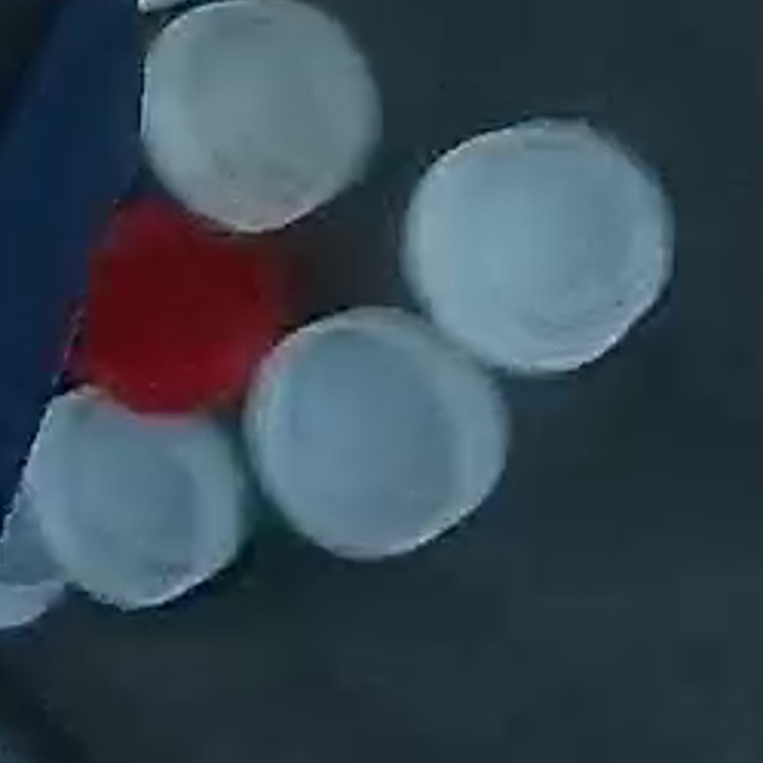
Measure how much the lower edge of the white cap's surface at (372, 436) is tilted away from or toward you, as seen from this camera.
23 deg away
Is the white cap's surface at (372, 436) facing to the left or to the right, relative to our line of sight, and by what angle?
25 deg left
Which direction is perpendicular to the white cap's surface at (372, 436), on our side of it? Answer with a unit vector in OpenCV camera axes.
x=-0.38, y=0.33, z=-0.86
